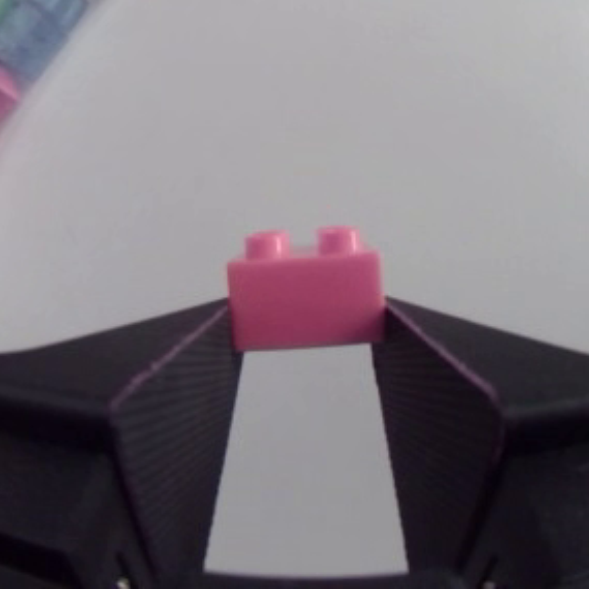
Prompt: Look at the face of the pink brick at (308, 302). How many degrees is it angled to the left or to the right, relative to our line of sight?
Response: 0 deg

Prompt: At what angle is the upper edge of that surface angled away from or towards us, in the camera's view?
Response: towards by 12 deg

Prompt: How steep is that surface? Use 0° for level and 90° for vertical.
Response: 10 deg

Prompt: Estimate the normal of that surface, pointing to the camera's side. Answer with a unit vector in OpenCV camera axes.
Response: (-0.03, 0.19, -0.98)

